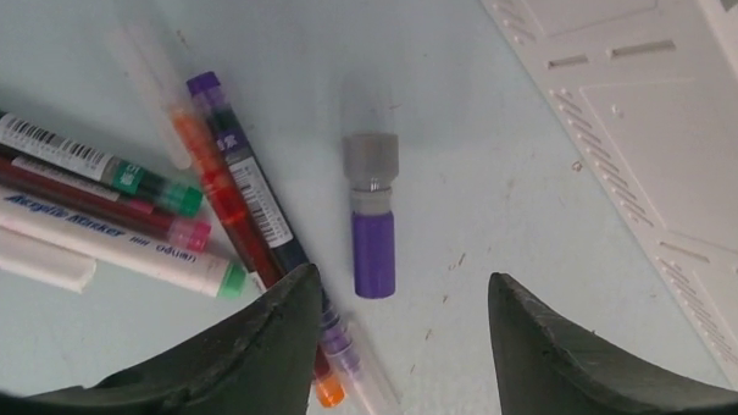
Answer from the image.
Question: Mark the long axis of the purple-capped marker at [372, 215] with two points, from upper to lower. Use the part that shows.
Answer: [368, 132] and [375, 298]

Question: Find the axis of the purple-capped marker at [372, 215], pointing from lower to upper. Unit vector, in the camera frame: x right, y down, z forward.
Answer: [-0.04, -0.97, -0.23]

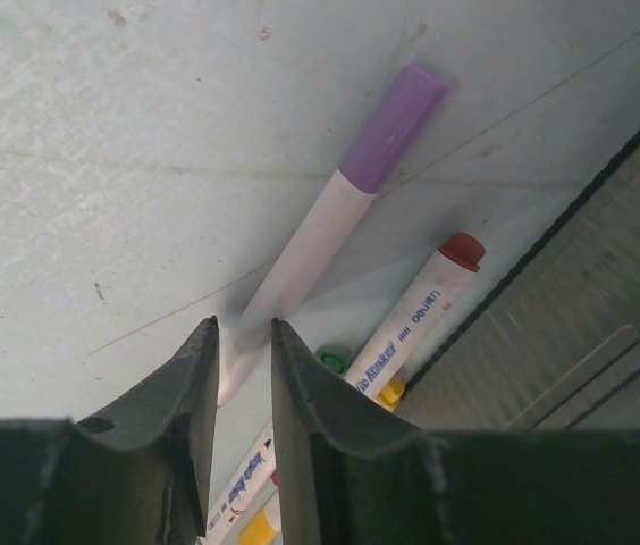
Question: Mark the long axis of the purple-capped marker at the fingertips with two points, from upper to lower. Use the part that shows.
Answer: [431, 74] and [207, 397]

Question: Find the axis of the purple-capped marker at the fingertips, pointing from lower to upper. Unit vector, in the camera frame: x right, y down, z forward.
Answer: [0.53, -0.74, -0.42]

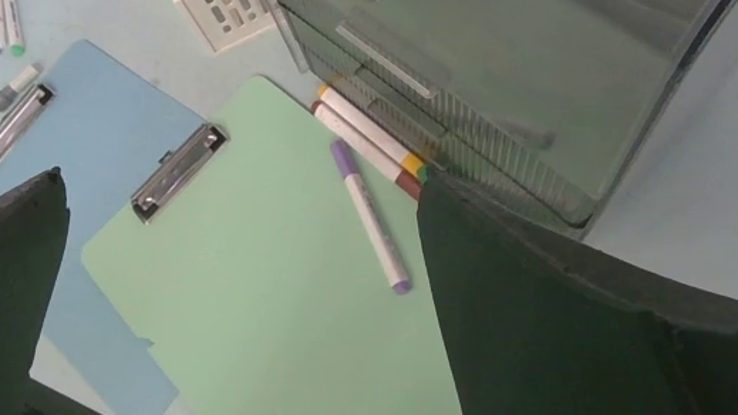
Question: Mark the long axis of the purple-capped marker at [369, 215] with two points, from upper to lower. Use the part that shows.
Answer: [334, 141] and [405, 293]

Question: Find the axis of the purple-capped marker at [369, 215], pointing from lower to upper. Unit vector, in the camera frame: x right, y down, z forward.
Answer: [-0.39, -0.87, 0.31]

